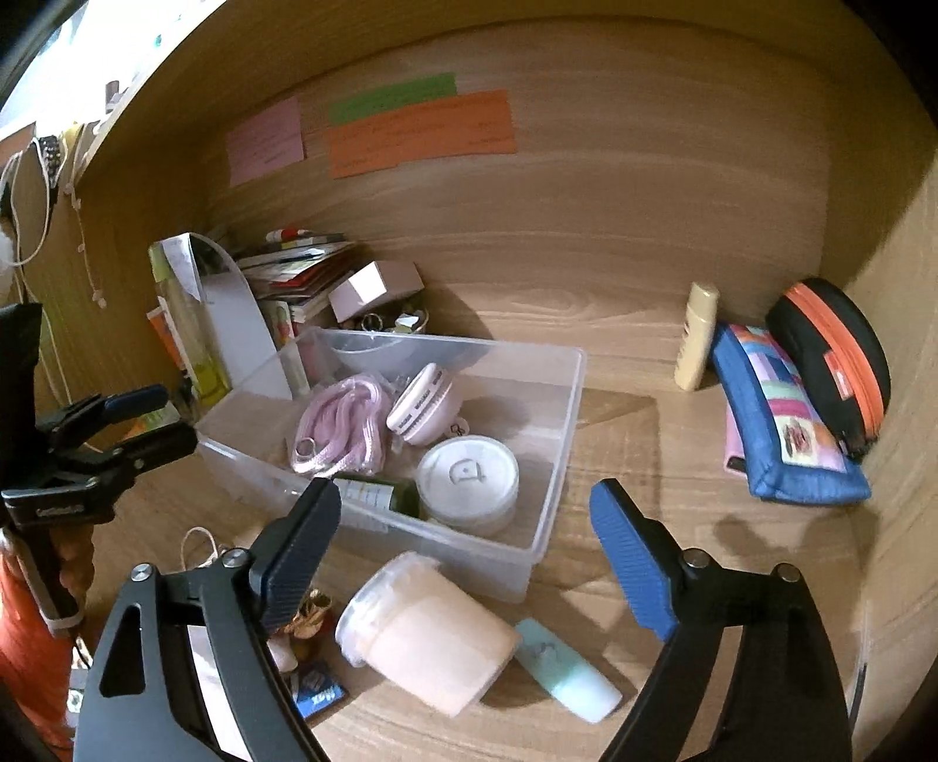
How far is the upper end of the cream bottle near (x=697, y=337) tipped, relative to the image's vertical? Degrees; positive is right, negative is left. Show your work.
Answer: Ends: upper (x=706, y=283); lower (x=684, y=390)
Result: 12
